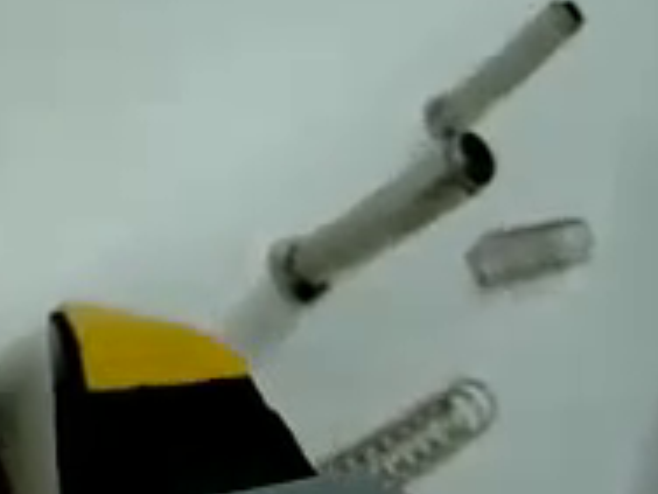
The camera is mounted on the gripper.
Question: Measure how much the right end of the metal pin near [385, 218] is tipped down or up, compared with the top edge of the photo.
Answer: 33° up

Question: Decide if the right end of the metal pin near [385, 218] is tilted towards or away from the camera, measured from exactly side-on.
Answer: towards

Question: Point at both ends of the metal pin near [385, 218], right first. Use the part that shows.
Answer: [488, 146] and [277, 284]

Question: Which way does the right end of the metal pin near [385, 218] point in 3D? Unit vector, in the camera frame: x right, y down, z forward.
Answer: [0.61, -0.35, -0.71]

